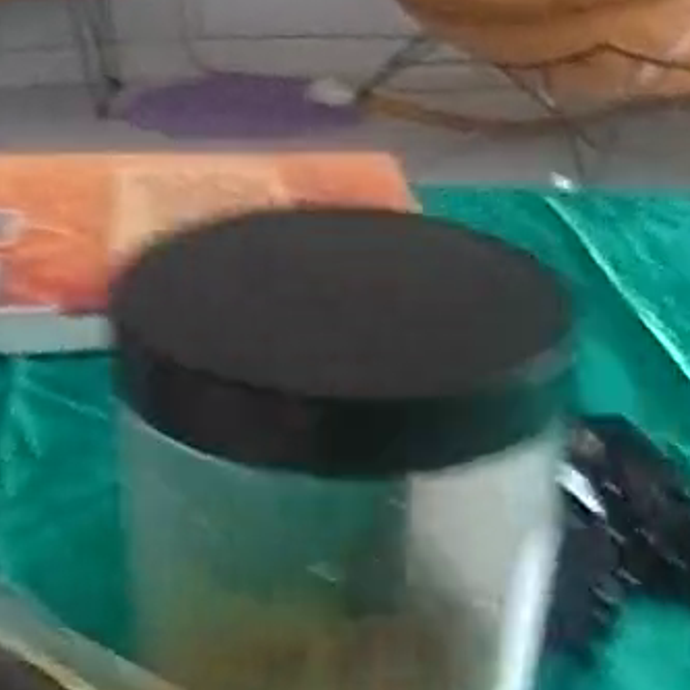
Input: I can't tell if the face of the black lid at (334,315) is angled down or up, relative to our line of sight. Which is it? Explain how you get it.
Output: Normal (right, down, forward): [0.07, -0.84, -0.54]
Result: Up.
